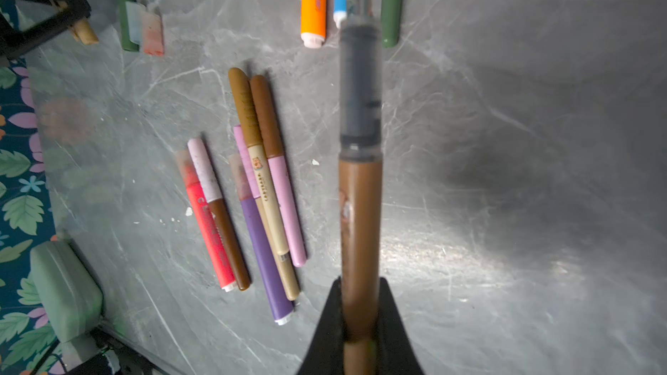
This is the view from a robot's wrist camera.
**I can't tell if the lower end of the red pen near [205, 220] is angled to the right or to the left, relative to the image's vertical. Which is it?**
Right

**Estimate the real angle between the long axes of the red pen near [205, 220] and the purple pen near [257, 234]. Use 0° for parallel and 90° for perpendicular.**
10 degrees

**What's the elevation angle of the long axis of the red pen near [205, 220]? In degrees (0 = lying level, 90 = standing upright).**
2 degrees

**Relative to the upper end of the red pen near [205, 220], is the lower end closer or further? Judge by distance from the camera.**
Closer

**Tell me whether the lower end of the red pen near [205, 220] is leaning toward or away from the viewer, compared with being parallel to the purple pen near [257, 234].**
Toward

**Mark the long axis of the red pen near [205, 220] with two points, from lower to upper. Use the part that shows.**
[230, 290] and [181, 150]

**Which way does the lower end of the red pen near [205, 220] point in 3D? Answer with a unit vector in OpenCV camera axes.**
x=0.43, y=0.90, z=-0.09

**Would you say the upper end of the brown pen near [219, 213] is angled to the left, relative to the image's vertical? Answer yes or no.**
Yes

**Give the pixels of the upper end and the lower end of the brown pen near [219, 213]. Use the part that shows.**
[193, 138] and [246, 288]

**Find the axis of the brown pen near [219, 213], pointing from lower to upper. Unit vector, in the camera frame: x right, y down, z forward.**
x=-0.38, y=-0.92, z=-0.03

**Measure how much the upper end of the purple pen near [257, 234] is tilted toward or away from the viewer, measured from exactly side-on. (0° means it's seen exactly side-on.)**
Toward by 6 degrees

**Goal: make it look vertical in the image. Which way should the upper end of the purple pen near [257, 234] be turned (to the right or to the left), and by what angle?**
Turn it right by 17 degrees

